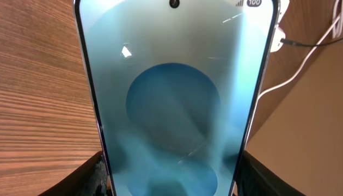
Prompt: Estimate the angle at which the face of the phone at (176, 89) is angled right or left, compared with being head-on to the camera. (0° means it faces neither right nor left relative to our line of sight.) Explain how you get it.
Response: Normal (right, down, forward): (0.00, 0.41, -0.91)
Result: 2 degrees right

